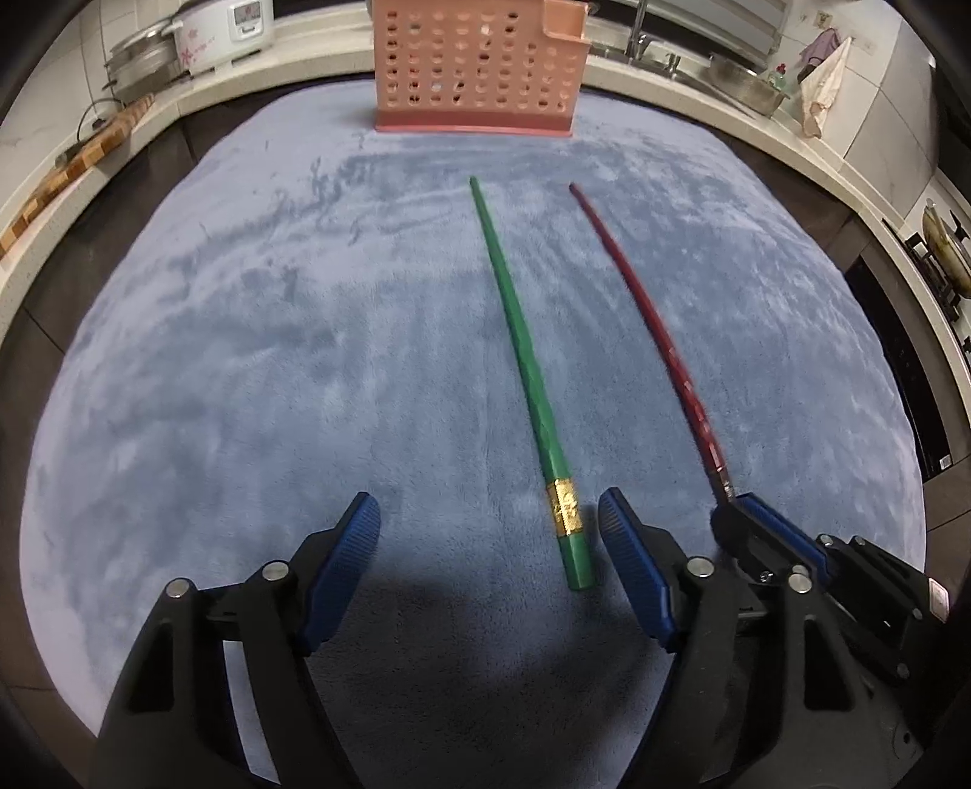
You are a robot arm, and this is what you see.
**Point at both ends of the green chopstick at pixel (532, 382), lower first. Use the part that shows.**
(583, 590) and (471, 177)

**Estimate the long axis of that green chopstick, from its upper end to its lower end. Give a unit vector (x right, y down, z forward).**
(0.17, 0.87, -0.46)

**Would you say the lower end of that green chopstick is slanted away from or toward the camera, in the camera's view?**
toward the camera

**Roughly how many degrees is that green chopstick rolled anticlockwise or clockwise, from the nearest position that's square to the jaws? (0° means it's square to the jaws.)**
anticlockwise by 14 degrees

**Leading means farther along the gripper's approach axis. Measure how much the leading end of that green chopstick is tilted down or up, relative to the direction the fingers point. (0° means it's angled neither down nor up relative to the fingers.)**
up by 47 degrees

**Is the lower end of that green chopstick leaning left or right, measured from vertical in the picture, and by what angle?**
right by 15 degrees

